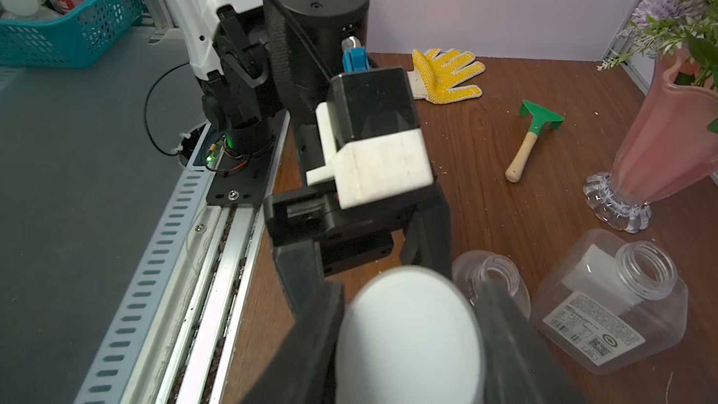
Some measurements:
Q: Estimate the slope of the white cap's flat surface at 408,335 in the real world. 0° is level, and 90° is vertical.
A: 12°
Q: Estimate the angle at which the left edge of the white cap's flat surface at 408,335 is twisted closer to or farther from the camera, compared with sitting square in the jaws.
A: 1° farther from the camera
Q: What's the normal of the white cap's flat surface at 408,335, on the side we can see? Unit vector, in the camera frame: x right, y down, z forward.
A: [-0.12, -0.37, -0.92]
